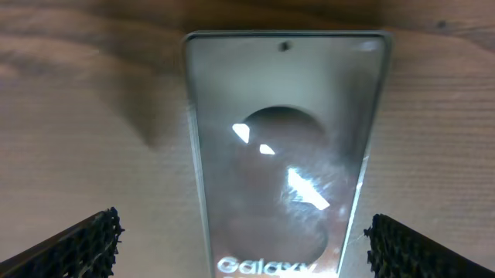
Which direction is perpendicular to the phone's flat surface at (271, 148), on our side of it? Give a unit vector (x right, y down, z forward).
x=-0.04, y=0.45, z=-0.89
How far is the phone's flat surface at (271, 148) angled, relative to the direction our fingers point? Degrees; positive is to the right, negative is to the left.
-2
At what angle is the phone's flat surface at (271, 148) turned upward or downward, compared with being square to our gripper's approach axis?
Down by 1°
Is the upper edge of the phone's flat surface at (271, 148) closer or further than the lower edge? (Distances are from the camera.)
Closer
